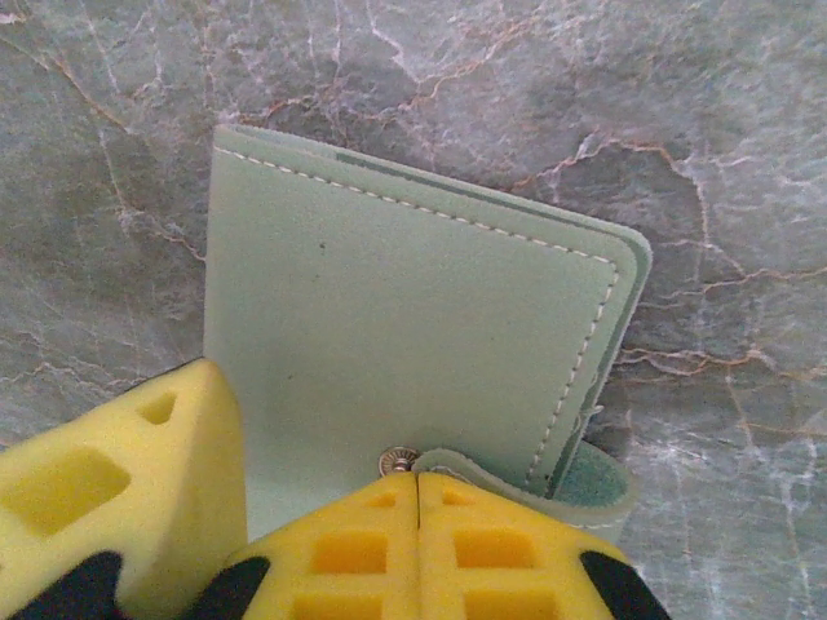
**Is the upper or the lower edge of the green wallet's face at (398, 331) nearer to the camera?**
The upper edge.

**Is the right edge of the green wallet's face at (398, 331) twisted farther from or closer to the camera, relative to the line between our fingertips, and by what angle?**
19° closer to the camera.

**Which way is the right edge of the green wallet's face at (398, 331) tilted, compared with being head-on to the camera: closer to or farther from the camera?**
Closer to the camera.

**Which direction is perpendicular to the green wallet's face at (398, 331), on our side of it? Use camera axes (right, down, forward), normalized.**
x=-0.33, y=0.30, z=-0.89

